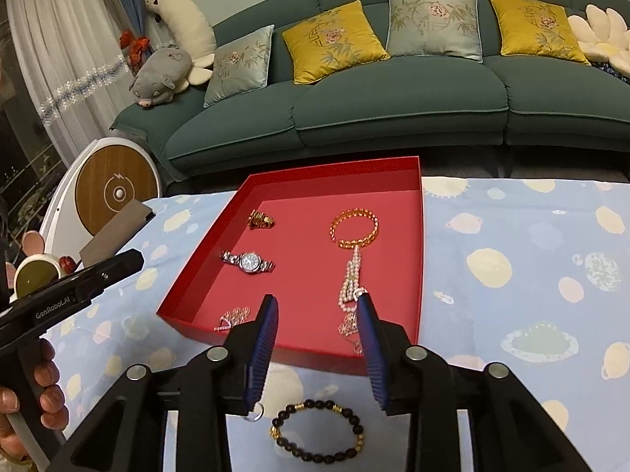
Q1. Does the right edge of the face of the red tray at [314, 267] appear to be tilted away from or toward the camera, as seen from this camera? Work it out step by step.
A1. Normal (right, down, forward): x=-0.29, y=-0.70, z=-0.65
Result: Toward the camera

